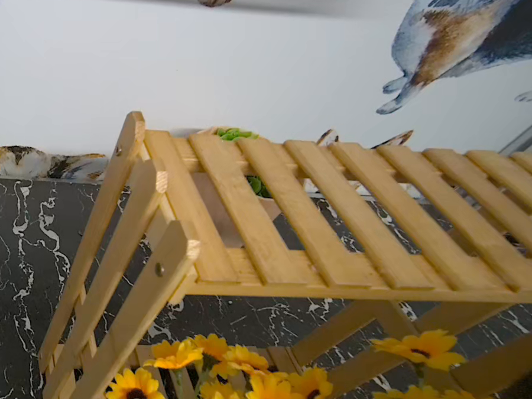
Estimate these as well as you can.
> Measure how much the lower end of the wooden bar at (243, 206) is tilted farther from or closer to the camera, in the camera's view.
closer to the camera by 35°
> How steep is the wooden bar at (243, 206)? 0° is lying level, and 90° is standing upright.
2°
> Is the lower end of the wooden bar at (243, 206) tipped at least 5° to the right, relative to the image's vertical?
yep
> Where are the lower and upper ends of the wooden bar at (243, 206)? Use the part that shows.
(289, 289) and (200, 130)
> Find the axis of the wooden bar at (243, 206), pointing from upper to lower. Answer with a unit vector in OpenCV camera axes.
(0.41, 0.73, -0.55)
